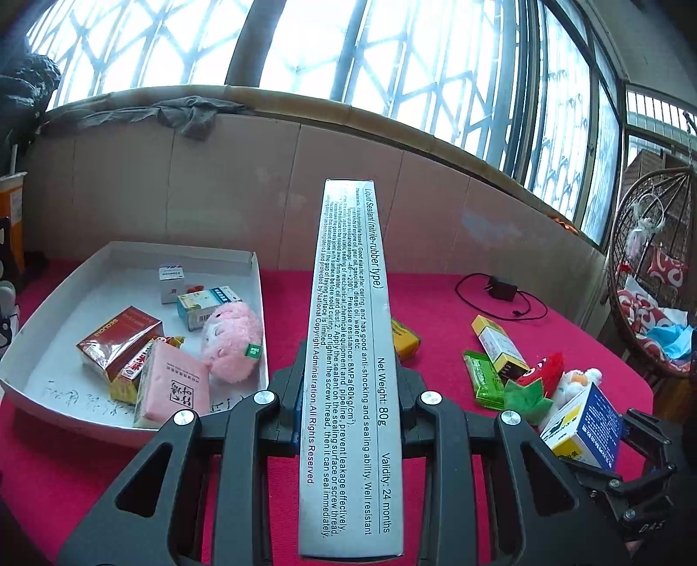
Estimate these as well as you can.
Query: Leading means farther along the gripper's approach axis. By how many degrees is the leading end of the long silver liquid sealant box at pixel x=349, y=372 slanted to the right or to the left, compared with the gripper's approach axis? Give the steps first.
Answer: Ends: upper x=349, y=179; lower x=347, y=559
Axis, lower to upper (right, down, forward): (0.01, -0.77, 0.64)
Fingers: (-0.02, -0.26, 0.97)
Result: To the right by 1 degree
